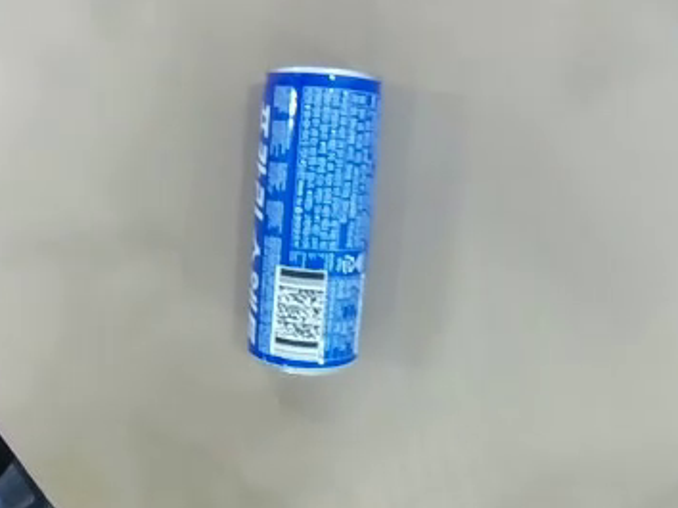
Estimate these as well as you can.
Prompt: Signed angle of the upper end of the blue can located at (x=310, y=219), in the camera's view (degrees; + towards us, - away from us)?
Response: 6

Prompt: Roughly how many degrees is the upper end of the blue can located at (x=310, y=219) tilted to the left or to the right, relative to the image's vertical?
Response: 3 deg right

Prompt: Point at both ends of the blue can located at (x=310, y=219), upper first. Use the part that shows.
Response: (x=318, y=67) and (x=302, y=371)

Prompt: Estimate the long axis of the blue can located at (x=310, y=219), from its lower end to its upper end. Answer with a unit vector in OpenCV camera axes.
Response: x=0.06, y=-0.99, z=-0.15

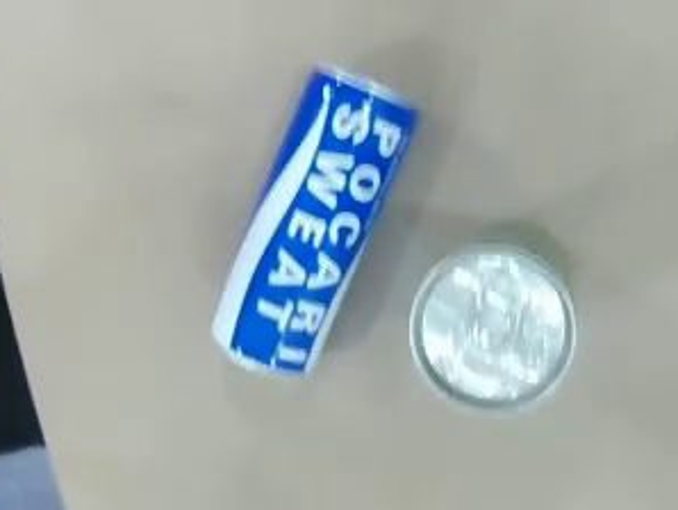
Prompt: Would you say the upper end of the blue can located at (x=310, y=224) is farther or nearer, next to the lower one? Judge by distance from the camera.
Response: Nearer

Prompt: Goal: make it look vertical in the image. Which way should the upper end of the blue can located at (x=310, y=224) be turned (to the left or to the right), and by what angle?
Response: Turn it 22 deg left

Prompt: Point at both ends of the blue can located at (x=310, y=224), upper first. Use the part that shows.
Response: (x=370, y=81) and (x=252, y=368)

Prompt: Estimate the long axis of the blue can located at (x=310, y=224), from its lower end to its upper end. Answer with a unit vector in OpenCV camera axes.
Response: x=0.38, y=-0.90, z=-0.19

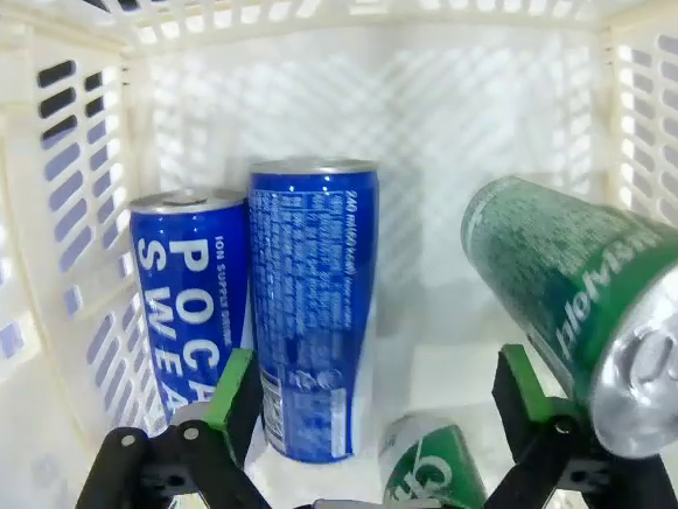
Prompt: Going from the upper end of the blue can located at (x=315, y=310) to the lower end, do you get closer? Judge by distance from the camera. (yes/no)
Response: No

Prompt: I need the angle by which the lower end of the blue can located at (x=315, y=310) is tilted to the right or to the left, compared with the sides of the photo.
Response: 0 deg

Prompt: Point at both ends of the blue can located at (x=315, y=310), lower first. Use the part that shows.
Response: (x=316, y=462) and (x=316, y=158)

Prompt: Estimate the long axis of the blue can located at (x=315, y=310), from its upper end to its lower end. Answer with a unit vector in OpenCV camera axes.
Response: x=-0.02, y=0.96, z=0.27

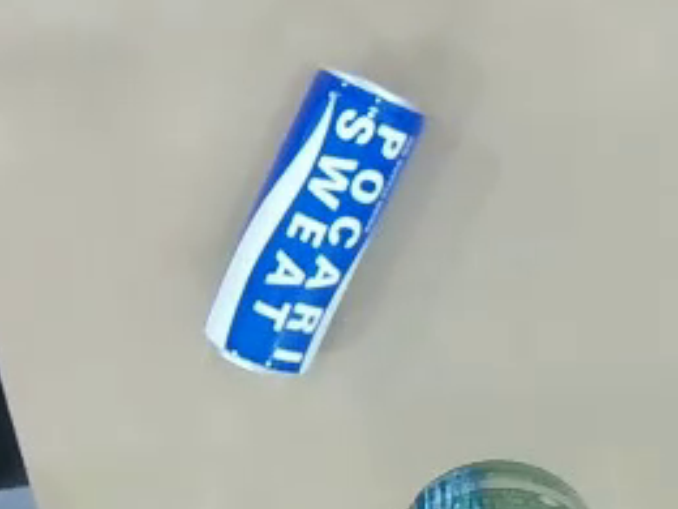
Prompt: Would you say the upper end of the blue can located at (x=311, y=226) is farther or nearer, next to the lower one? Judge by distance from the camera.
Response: Nearer

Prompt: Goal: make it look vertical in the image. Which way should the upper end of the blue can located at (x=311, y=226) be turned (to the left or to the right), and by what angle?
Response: Turn it 24 deg left

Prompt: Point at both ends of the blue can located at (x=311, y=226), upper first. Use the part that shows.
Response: (x=376, y=86) and (x=249, y=369)

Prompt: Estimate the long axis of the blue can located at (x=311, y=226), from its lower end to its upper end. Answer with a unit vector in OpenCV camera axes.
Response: x=0.41, y=-0.89, z=-0.19

